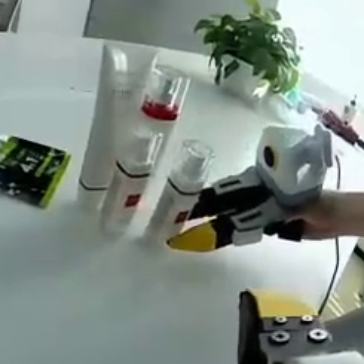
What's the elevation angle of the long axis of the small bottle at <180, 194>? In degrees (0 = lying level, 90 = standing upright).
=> 87 degrees.
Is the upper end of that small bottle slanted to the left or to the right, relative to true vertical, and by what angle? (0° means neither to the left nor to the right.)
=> 1 degree to the right.
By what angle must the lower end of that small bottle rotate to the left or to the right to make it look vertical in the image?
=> Turn it 26 degrees to the right.
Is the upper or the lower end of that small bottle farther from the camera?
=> The lower end.
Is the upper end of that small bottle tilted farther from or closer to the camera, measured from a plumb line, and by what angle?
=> 3 degrees farther from the camera.
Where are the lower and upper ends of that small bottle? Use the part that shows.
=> <154, 244> and <204, 143>
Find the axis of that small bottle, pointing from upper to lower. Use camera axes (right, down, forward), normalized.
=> x=-0.39, y=0.80, z=0.45
